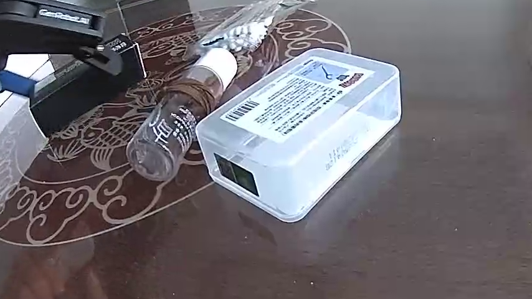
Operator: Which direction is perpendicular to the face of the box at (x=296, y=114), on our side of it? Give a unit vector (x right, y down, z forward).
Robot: x=-0.21, y=-0.75, z=-0.62
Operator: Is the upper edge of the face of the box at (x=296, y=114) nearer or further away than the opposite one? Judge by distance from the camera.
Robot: further away
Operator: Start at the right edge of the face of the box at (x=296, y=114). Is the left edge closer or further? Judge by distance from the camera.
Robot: further
